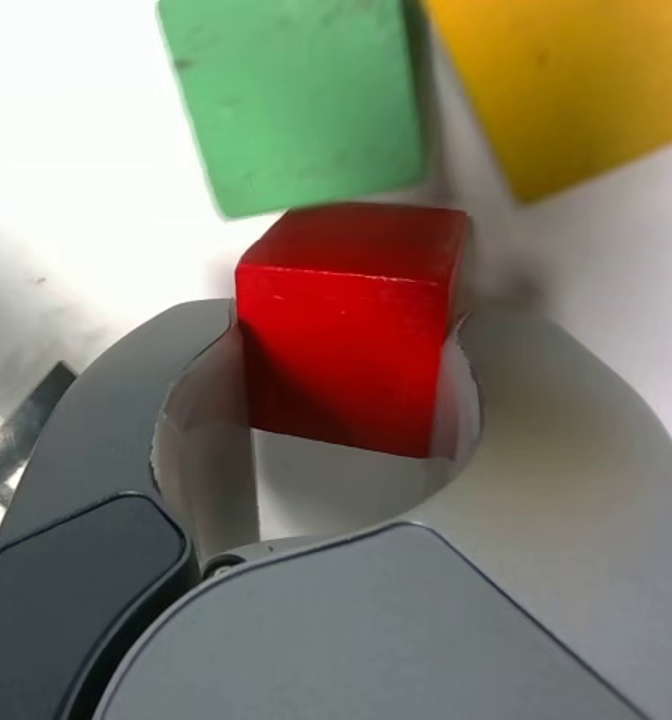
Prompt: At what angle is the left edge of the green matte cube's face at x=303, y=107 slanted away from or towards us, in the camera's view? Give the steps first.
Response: Normal (right, down, forward): x=-0.20, y=0.52, z=-0.83
Result: Away from us by 14°

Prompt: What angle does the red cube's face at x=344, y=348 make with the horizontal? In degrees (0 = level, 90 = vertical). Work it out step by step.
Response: Normal (right, down, forward): x=-0.23, y=0.47, z=-0.85
Up: x=-0.21, y=0.52, z=-0.83
Result: 3°

